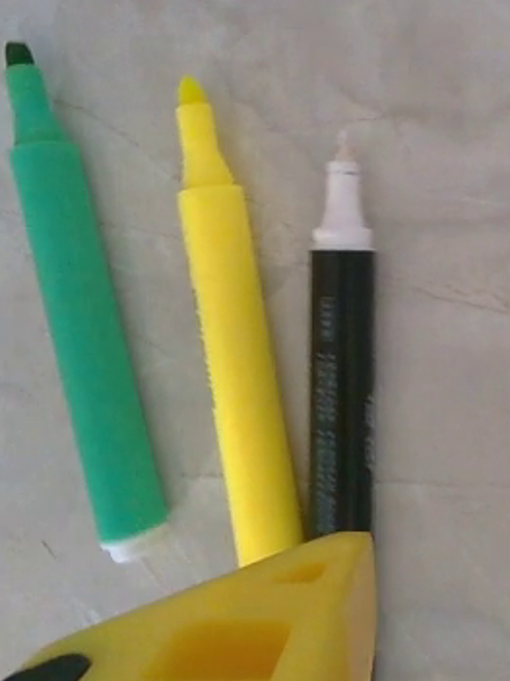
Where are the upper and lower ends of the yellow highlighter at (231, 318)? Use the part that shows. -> (188, 78) and (276, 558)
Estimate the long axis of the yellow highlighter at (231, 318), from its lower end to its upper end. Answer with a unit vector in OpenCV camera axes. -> (-0.18, -0.98, 0.01)
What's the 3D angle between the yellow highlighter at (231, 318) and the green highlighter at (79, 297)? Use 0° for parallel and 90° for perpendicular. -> 4 deg.
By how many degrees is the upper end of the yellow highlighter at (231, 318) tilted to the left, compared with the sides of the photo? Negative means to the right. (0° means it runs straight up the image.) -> 10
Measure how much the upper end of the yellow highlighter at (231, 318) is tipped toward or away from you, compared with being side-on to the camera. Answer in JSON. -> {"direction": "away", "degrees": 3}
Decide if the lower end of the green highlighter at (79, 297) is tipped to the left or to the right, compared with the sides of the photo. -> Right.
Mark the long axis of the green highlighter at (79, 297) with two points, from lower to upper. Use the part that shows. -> (139, 538) and (18, 42)
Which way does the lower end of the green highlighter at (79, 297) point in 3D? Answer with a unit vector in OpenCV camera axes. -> (0.25, 0.97, -0.02)
